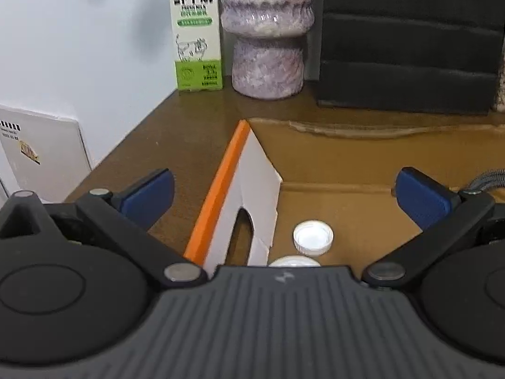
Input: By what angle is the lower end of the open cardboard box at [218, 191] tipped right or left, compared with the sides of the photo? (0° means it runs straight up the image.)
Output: 21° left
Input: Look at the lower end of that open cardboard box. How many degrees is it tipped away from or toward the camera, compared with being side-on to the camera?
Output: 50° toward
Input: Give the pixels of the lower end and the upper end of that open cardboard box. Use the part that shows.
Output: [191, 262] and [245, 120]
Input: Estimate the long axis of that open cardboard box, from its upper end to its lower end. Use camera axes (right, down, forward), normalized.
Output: (-0.17, 0.64, -0.75)
